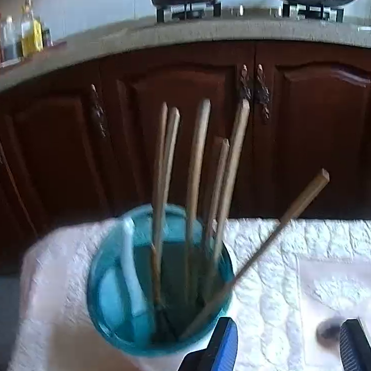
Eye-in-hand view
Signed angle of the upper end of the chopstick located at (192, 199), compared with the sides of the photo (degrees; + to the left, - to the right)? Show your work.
Ends: upper (205, 98); lower (186, 302)
Result: -5
